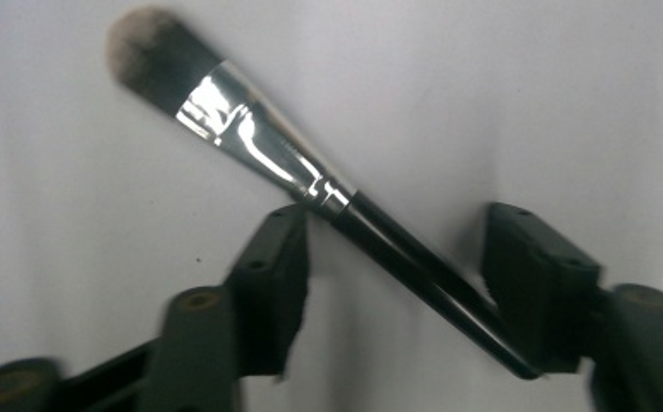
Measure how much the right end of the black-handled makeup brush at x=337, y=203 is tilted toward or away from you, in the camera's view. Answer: Away from me by 5°
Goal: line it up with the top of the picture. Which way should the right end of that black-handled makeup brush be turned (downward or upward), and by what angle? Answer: Turn it upward by 40°
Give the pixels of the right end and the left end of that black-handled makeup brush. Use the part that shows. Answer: x=539, y=371 and x=117, y=20
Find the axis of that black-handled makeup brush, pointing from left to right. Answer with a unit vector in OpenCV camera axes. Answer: x=0.77, y=0.64, z=0.05
